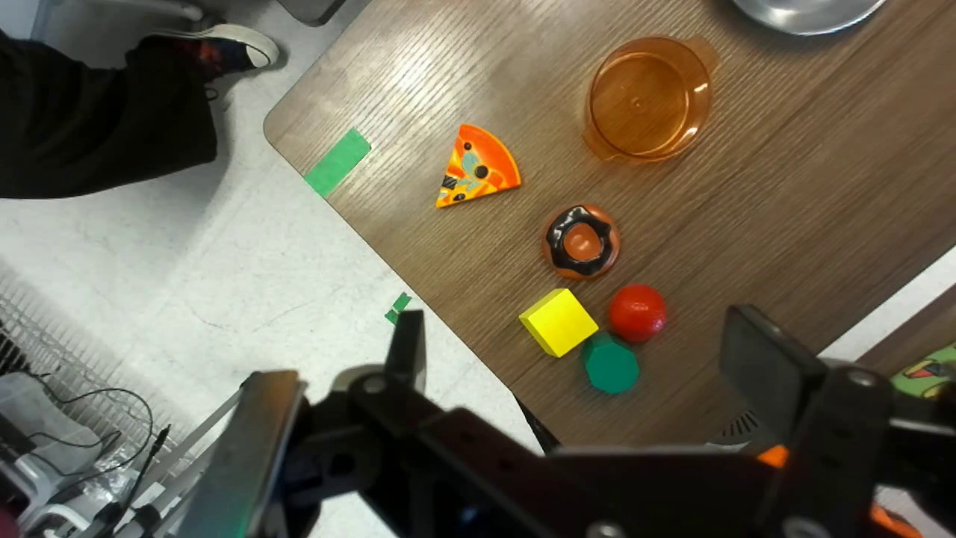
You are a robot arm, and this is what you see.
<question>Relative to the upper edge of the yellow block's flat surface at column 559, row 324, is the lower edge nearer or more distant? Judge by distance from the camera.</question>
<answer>More distant</answer>
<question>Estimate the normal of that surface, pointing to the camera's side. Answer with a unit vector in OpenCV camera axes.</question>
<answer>[-0.09, 0.13, -0.99]</answer>
